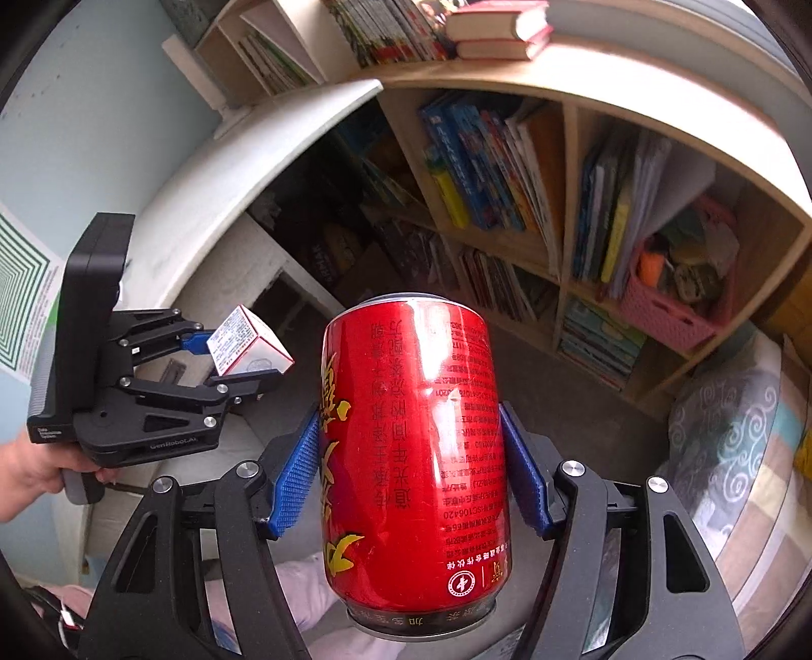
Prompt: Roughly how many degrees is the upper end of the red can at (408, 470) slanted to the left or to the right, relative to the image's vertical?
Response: To the left by 4°.

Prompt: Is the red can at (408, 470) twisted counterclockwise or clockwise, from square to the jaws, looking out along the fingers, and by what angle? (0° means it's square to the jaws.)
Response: Counterclockwise by 6°.

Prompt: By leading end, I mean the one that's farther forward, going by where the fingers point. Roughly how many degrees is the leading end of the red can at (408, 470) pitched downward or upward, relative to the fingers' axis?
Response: Upward by 47°.

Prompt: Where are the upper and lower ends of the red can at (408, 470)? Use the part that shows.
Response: (397, 294) and (422, 639)

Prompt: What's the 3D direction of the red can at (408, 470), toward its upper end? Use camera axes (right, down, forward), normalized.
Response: [-0.06, -0.88, 0.47]

